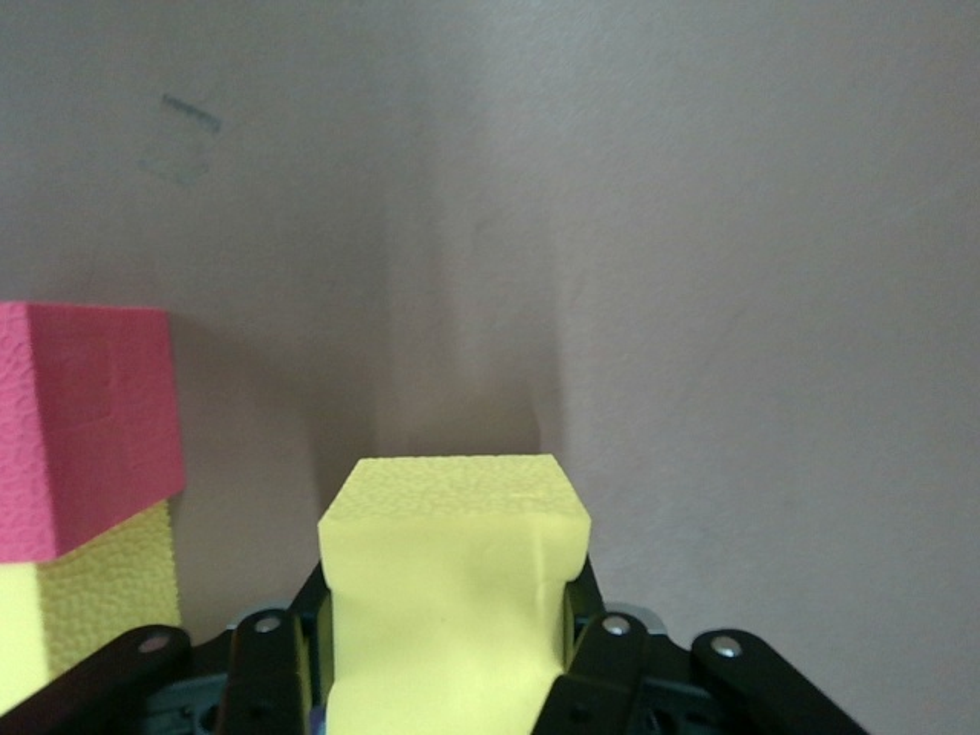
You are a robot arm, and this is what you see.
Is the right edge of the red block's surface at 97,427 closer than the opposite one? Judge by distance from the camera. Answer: nope
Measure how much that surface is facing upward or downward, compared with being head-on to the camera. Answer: 5 degrees upward
